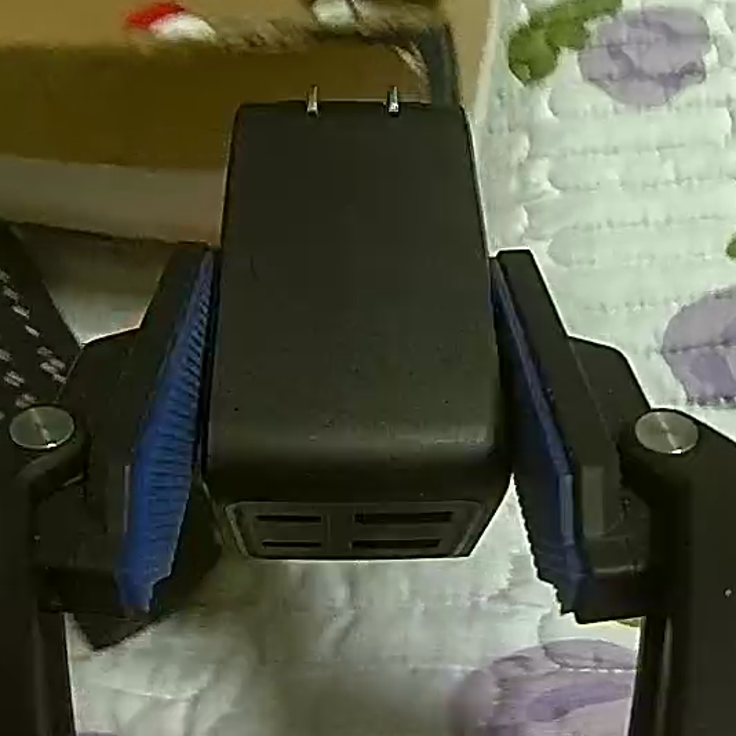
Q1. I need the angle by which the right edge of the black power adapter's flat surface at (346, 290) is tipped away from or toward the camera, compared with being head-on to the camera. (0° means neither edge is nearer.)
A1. 3° away

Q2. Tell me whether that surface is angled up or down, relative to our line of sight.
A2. up

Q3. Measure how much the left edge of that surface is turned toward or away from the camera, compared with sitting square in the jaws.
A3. 3° toward

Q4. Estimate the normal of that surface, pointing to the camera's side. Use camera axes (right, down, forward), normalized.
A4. x=0.07, y=-0.48, z=-0.88

